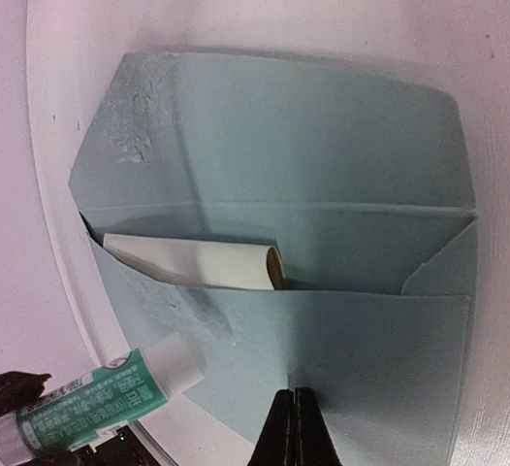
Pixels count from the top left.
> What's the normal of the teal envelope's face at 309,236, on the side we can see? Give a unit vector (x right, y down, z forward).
x=-0.72, y=0.26, z=-0.64
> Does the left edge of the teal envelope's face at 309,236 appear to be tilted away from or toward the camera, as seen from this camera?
away
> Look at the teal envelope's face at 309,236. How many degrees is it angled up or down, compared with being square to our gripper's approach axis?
7° up
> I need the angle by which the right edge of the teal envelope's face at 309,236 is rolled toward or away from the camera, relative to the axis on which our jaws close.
40° toward
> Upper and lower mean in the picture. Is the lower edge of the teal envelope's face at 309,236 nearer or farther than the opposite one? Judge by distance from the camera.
farther
